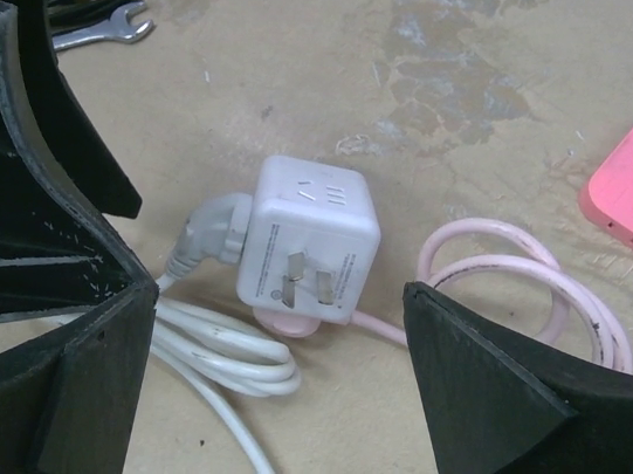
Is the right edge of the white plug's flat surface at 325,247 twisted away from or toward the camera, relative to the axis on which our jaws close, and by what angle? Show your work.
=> Normal (right, down, forward): (0.02, 0.44, -0.90)
Line between the fingertips: (1.00, 0.00, 0.06)
Result: 2° toward the camera
